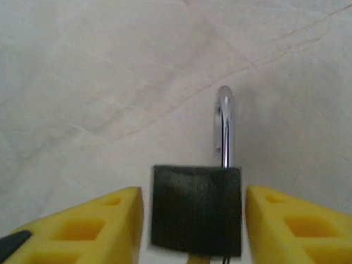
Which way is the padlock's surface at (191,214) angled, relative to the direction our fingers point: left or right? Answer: Left
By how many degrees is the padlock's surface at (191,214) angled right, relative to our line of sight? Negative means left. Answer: -14
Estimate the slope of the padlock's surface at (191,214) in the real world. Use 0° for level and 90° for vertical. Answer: 15°
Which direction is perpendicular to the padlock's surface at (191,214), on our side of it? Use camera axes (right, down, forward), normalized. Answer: [-0.29, -0.06, -0.95]
